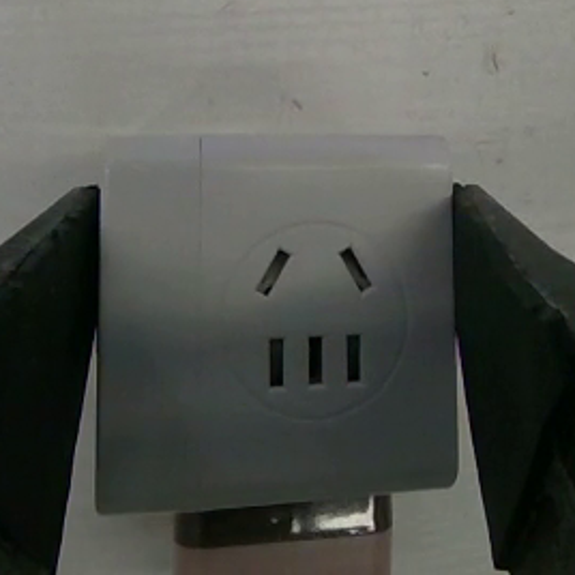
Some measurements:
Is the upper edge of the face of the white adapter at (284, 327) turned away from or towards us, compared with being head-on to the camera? Towards.
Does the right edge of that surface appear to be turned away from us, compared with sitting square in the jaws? Yep.
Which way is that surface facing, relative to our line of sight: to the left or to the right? Right.
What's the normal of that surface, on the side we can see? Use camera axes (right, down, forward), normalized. [0.15, 0.15, -0.98]
